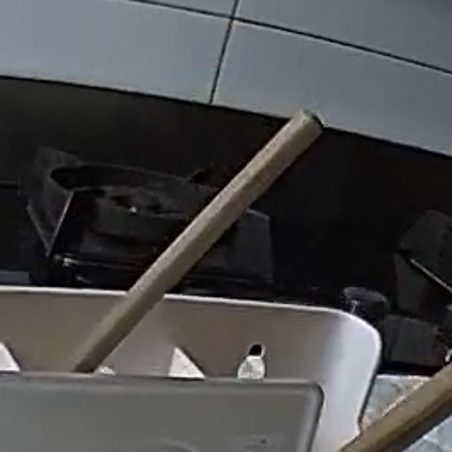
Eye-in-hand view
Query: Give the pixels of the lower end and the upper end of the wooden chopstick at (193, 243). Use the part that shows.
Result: (73, 373) and (316, 117)
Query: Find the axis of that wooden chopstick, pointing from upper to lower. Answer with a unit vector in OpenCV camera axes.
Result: [-0.66, 0.71, 0.24]
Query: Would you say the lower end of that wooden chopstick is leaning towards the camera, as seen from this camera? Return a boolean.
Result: False
